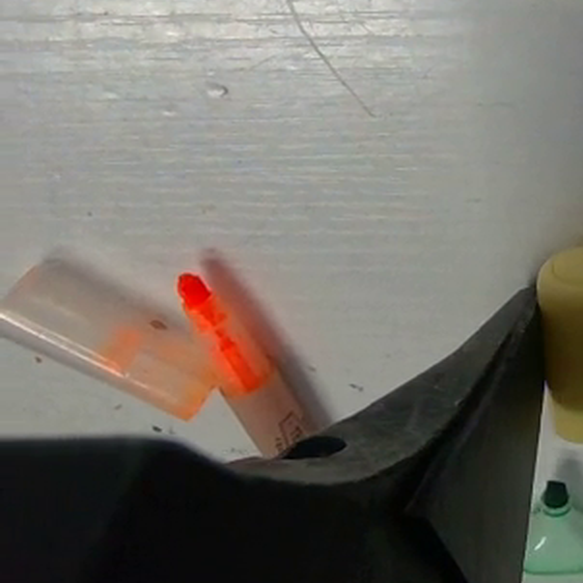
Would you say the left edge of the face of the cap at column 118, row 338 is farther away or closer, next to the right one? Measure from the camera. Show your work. Normal (right, down, forward): (-0.22, 0.11, -0.97)
Result: Farther away.
